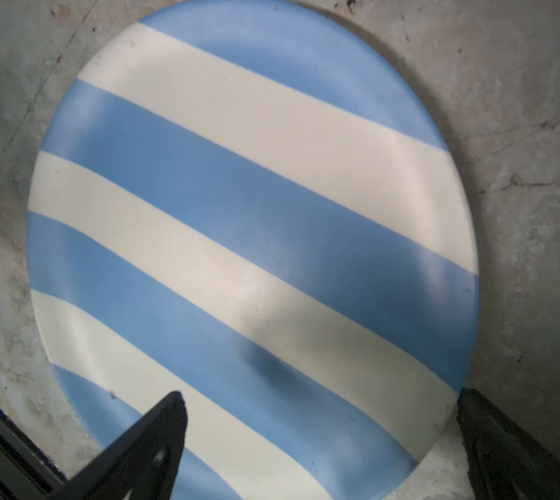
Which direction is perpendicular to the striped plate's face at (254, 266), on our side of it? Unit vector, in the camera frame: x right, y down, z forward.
[-0.39, 0.10, -0.92]
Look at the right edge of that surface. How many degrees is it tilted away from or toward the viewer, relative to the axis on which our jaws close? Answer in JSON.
{"direction": "toward", "degrees": 15}
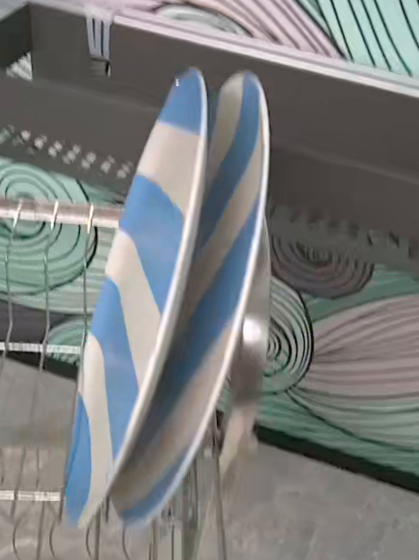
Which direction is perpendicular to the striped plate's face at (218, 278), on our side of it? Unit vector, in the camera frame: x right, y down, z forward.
[-0.88, -0.34, -0.34]
